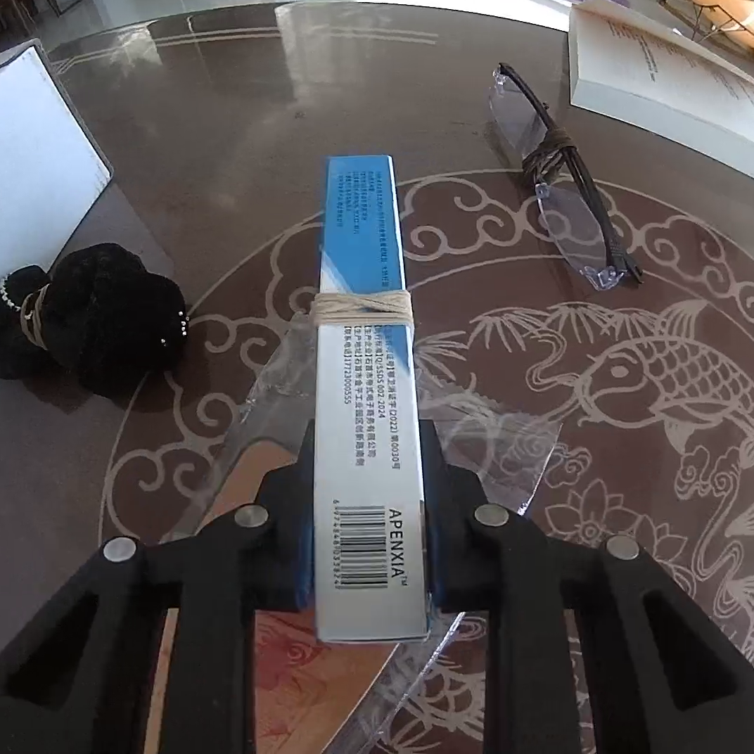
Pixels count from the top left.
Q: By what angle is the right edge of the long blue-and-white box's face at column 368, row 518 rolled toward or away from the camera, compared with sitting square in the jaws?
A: 2° toward the camera.
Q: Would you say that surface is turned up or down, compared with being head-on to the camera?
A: Up.
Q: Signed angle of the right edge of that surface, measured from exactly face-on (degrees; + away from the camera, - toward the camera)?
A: -2
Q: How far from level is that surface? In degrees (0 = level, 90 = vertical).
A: 9°.
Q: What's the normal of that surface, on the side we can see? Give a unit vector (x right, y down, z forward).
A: (-0.02, -0.47, -0.88)
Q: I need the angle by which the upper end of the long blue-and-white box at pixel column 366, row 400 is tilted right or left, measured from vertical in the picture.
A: 1° left.
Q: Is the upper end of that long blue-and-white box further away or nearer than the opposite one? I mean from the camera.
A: Further away.
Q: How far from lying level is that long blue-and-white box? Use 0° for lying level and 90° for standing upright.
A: 6°.
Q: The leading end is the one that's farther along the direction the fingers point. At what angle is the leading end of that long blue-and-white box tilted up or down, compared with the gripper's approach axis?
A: 42° up.
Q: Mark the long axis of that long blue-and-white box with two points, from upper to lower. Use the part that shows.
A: column 361, row 155 and column 371, row 642
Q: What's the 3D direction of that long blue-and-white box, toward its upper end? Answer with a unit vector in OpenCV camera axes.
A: (-0.03, -0.90, 0.44)
